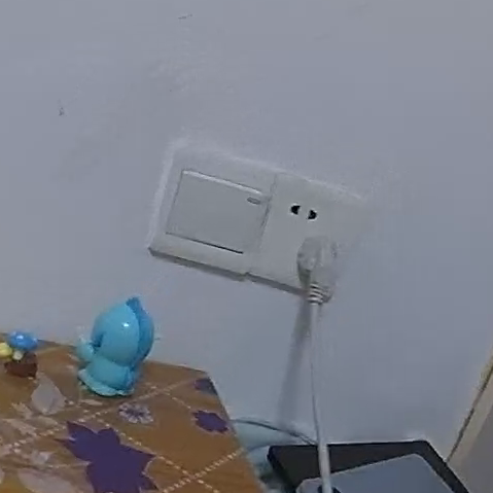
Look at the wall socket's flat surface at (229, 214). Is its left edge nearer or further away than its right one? Nearer.
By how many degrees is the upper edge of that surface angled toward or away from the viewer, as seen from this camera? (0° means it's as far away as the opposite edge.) 18 deg toward.
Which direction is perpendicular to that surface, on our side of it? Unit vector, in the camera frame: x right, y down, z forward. (0.33, 0.34, -0.88)
